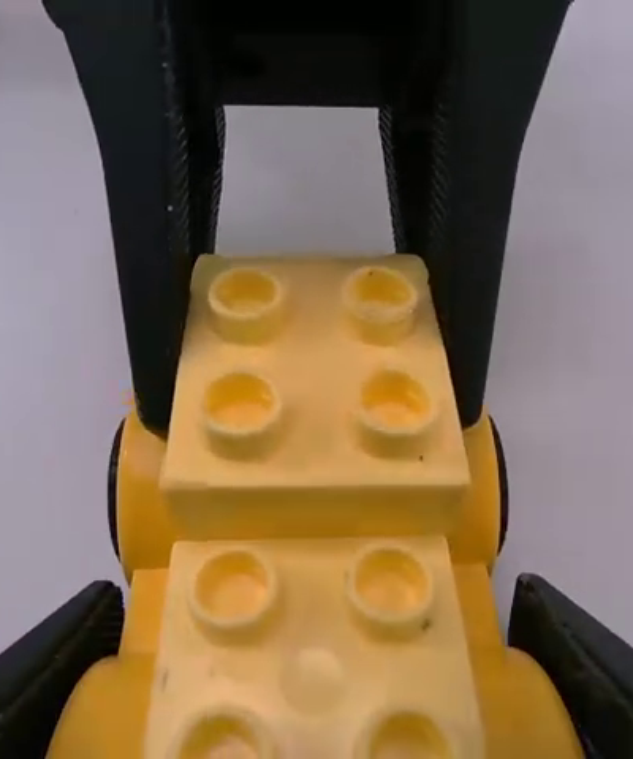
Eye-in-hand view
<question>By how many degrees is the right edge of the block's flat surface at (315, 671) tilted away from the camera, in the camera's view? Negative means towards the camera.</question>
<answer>-2</answer>
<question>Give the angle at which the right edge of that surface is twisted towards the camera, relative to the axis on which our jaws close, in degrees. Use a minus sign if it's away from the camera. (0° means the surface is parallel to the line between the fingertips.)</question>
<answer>1</answer>
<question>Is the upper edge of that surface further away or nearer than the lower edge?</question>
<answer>Further away.</answer>
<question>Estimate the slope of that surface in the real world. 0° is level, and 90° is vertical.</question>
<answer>2°.</answer>
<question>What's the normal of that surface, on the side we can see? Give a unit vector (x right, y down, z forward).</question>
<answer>(-0.03, -0.69, -0.72)</answer>
